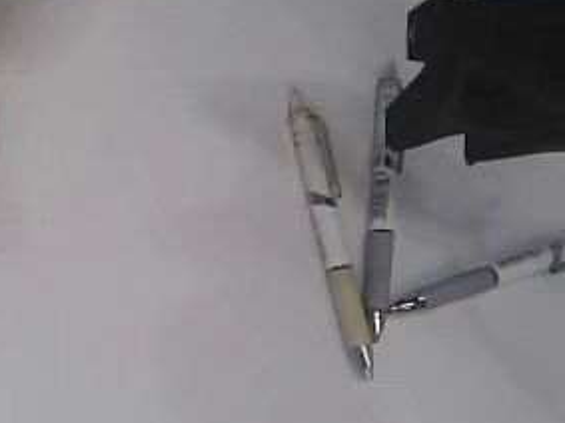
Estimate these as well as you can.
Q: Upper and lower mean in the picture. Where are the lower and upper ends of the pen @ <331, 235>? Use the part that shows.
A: <365, 380> and <298, 91>
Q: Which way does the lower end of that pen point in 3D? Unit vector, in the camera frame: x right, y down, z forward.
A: x=0.21, y=0.92, z=-0.33
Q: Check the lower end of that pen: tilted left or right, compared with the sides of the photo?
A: right
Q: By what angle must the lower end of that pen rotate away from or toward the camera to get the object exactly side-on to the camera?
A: turn it 18° away from the camera
